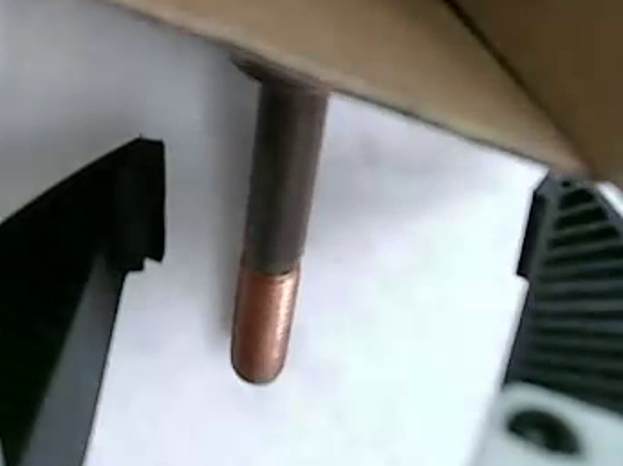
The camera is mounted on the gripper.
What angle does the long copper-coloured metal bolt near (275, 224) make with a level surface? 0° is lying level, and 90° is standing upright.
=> 0°
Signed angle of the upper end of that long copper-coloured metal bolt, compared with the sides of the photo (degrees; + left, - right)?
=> -8
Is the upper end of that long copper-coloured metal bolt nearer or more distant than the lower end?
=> Nearer
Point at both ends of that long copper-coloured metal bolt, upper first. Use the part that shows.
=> (296, 76) and (254, 383)
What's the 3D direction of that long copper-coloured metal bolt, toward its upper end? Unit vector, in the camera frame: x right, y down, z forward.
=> x=0.14, y=-0.80, z=-0.59
